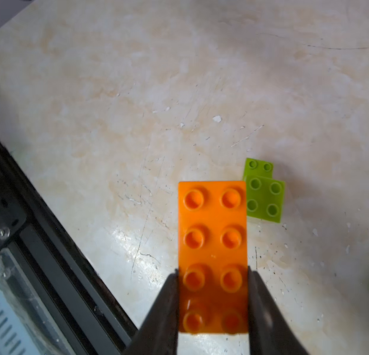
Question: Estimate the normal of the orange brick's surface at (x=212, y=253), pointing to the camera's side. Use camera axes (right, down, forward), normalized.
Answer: (-0.15, -0.10, -0.98)

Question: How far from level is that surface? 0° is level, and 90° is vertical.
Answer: 8°

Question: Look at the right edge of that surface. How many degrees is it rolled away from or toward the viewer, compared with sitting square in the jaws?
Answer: 1° toward

